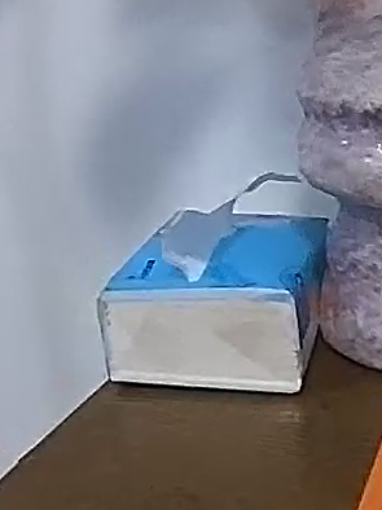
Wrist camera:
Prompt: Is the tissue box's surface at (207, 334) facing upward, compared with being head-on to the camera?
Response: No

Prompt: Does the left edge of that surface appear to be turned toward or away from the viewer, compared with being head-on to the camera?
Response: Away

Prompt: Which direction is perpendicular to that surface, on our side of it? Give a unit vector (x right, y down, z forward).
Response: (-0.25, 0.31, -0.92)

